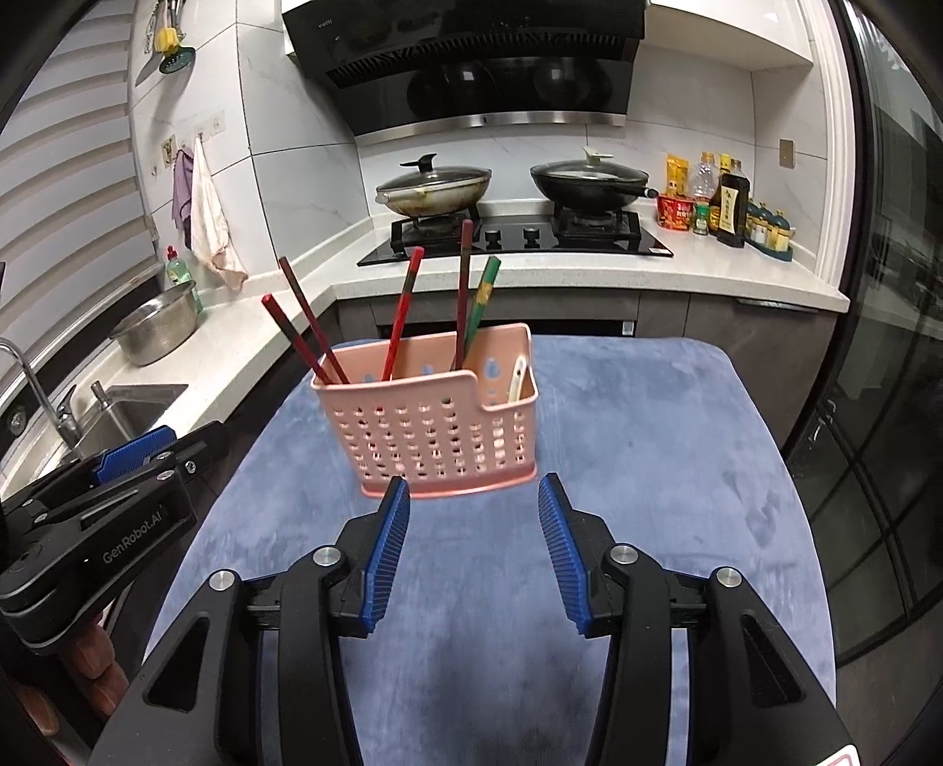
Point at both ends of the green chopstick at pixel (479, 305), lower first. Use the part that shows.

(463, 355) and (495, 256)

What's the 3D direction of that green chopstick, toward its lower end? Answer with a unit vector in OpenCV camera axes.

(-0.29, 0.89, 0.35)

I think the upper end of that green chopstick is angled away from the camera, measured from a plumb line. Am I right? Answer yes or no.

Yes.

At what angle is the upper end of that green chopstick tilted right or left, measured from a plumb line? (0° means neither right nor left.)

Right by 25 degrees.

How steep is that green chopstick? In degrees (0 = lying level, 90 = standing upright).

62 degrees.

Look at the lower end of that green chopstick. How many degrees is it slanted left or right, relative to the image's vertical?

Left by 18 degrees.

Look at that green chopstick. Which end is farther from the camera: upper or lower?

Lower.

